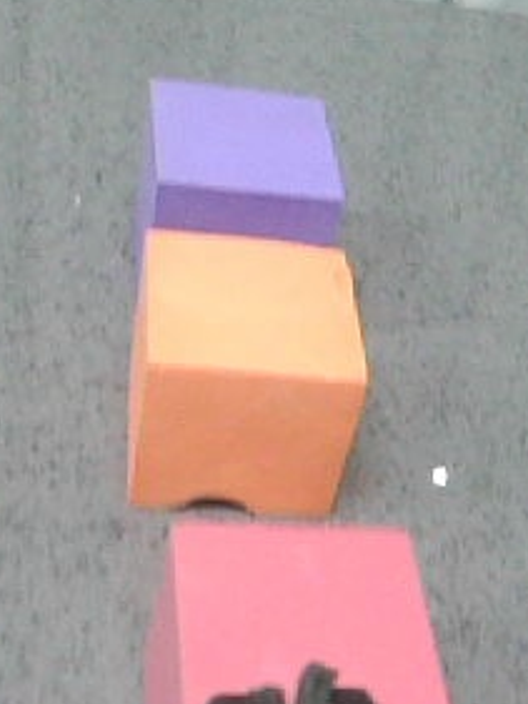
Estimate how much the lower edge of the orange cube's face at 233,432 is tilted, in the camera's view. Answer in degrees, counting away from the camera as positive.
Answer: 46
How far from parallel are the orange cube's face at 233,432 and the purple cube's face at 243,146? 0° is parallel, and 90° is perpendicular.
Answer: 89°
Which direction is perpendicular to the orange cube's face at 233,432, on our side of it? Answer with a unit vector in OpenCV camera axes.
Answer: x=0.03, y=0.68, z=-0.73
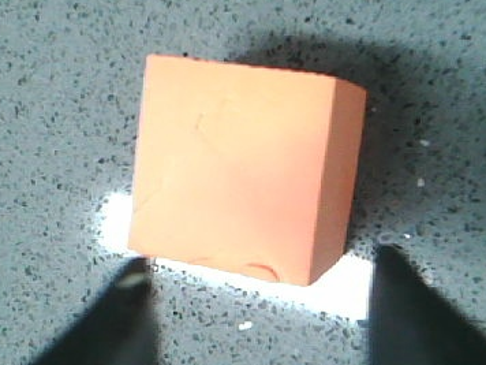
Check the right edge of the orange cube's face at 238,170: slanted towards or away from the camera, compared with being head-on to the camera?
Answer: towards
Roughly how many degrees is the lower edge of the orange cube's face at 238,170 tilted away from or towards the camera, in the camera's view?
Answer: 4° away
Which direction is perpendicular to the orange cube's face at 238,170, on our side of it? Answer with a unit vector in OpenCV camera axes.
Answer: x=-0.34, y=0.08, z=-0.94
